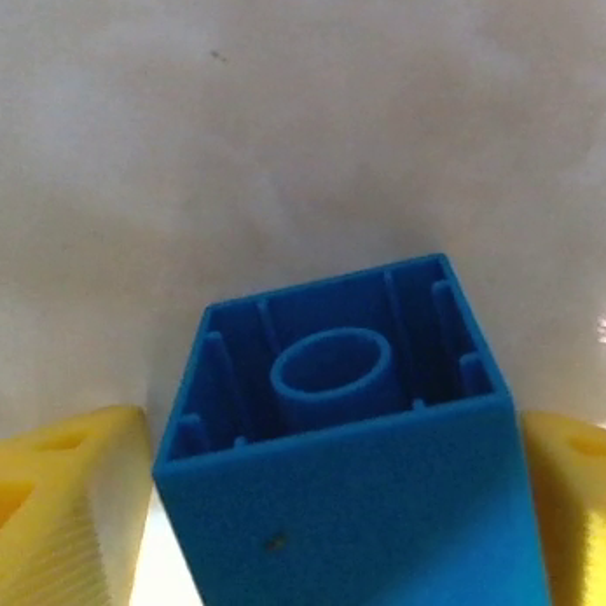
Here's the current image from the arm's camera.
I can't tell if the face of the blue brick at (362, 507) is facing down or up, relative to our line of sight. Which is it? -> Down
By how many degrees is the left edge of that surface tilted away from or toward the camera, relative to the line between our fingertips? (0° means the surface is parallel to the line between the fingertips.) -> 0°
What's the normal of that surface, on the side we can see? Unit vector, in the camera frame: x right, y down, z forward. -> x=-0.02, y=0.39, z=-0.92
